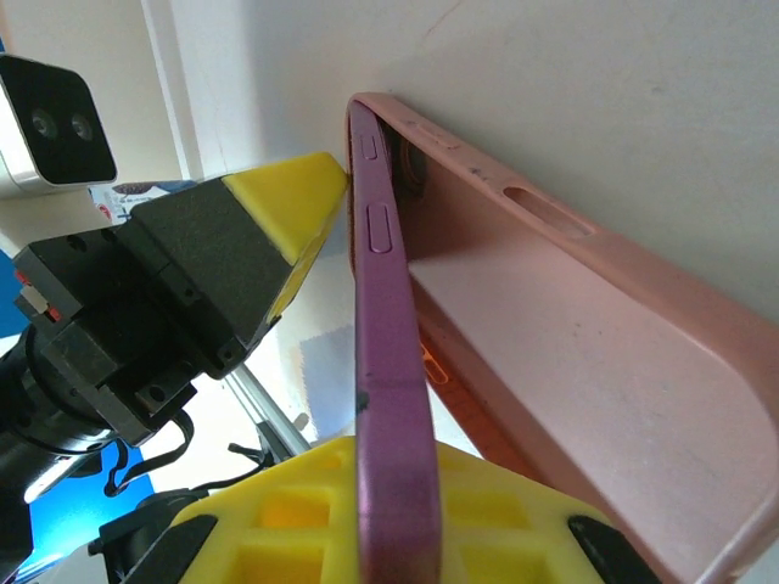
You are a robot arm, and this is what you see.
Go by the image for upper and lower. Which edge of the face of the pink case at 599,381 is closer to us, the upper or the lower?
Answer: Upper.
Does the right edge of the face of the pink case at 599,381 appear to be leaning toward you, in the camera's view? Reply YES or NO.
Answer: YES
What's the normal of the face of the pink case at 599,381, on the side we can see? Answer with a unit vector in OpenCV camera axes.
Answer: x=-0.86, y=0.24, z=-0.45
